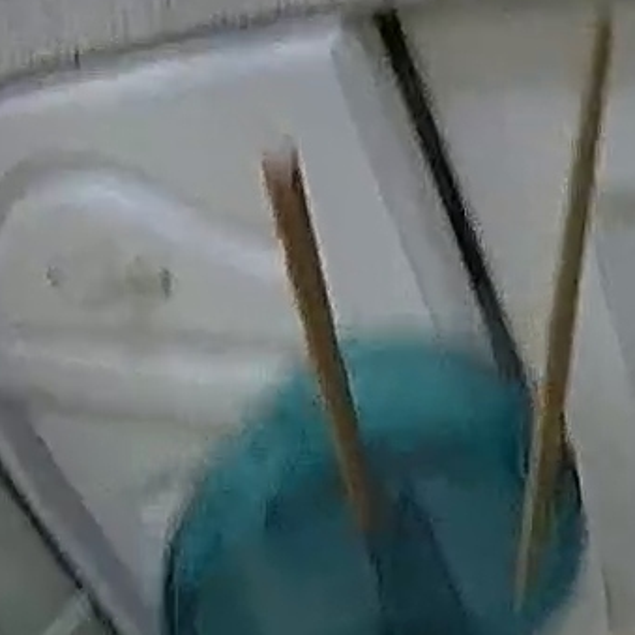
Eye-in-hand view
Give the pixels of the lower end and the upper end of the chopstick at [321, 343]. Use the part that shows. [370, 535] and [278, 151]
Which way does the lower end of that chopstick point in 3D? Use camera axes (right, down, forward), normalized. (0.24, 0.97, 0.07)
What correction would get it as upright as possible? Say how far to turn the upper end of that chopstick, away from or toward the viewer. turn it 23 deg toward the viewer
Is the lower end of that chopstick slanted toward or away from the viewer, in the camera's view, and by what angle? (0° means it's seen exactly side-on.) 5 deg away
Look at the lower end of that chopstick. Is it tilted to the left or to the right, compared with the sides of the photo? right
